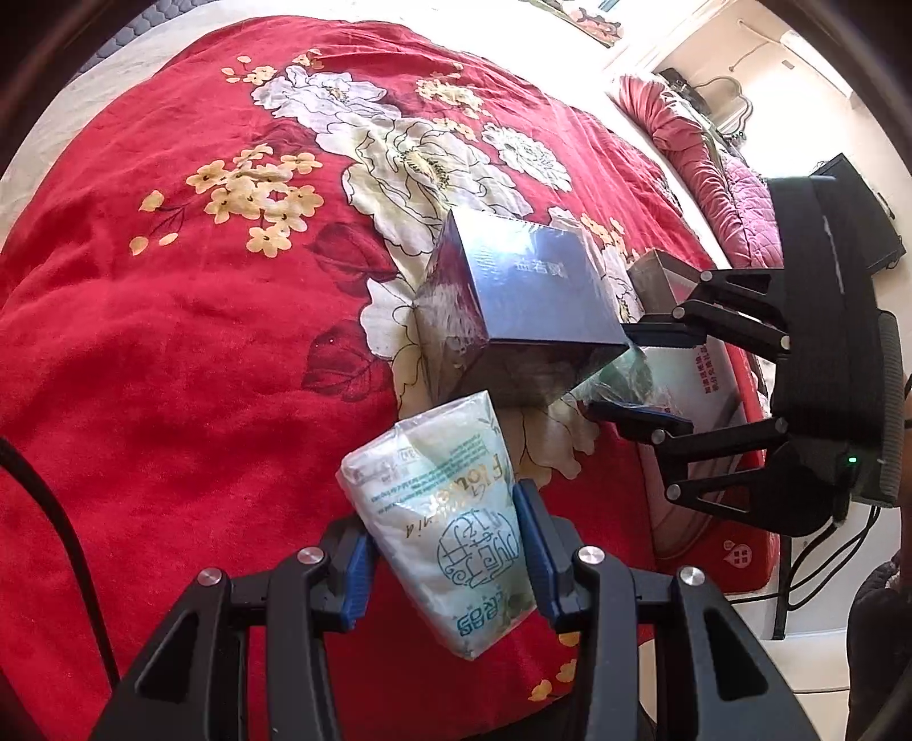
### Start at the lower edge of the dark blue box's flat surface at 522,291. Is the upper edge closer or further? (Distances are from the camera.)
Further

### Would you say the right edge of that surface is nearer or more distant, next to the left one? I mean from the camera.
More distant

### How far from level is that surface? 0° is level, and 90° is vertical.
7°

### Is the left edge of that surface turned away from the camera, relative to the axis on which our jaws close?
No

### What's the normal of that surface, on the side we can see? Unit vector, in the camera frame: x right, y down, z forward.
(0.32, -0.44, -0.84)

